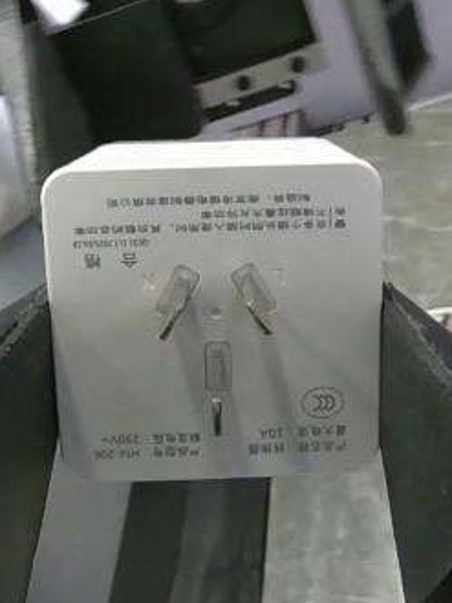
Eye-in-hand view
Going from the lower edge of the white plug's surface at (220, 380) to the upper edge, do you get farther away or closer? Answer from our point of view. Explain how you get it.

Normal (right, down, forward): [-0.02, 0.28, -0.96]
Result: closer

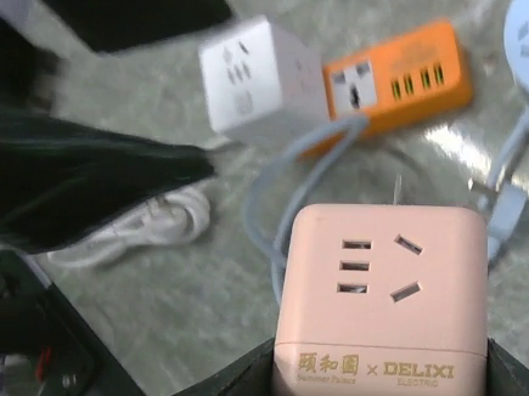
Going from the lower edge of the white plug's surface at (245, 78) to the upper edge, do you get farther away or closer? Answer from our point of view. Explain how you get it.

Normal (right, down, forward): [-0.60, -0.13, -0.79]
Result: farther away

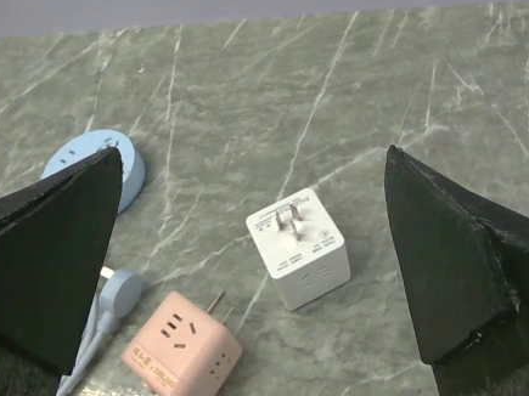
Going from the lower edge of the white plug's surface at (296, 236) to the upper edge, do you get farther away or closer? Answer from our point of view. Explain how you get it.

Normal (right, down, forward): [-0.21, -0.56, -0.80]
Result: farther away

